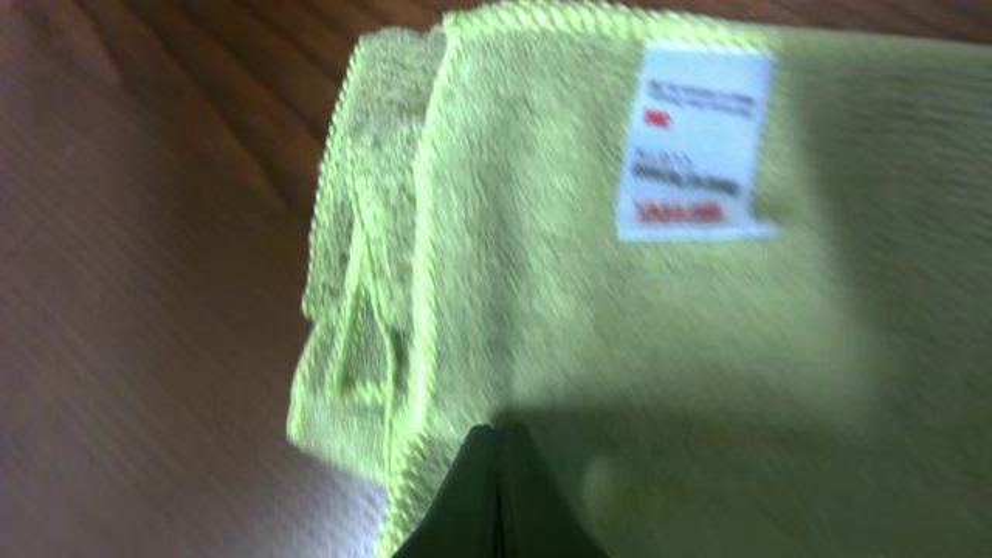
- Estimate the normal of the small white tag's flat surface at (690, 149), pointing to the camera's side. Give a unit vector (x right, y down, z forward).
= [-0.14, -0.11, -0.98]
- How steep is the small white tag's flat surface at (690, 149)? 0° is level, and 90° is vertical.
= 3°
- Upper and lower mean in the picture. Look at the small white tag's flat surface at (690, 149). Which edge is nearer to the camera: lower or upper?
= the lower edge
